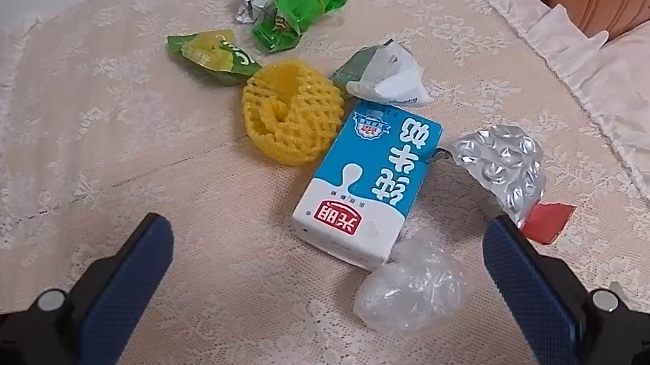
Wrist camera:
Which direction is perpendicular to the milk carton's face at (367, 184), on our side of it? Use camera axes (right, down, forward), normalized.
(-0.04, -0.44, -0.90)
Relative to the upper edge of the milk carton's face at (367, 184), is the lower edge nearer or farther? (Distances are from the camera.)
nearer
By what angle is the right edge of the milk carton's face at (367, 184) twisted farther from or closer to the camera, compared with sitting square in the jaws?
closer to the camera by 3°
